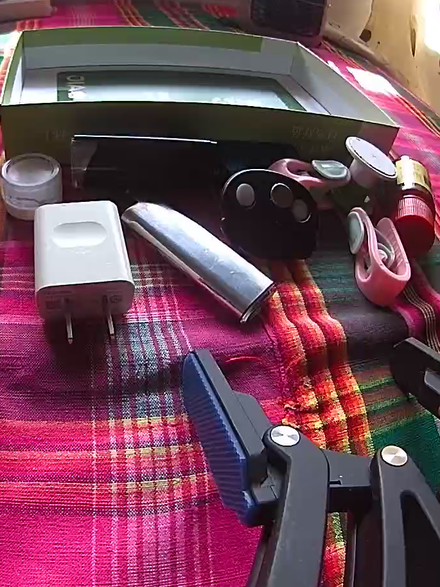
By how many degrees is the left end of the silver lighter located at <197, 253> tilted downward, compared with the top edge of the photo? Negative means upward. -38
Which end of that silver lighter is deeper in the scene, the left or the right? left
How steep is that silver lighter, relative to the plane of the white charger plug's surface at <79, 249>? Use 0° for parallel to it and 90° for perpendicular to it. 1 degree
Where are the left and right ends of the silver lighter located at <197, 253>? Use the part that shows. <131, 202> and <261, 305>
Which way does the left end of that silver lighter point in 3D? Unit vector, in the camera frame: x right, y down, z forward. x=-0.75, y=-0.62, z=0.24
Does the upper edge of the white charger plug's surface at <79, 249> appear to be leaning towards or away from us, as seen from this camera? away
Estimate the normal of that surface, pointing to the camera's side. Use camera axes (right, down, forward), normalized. x=0.25, y=-0.57, z=-0.78
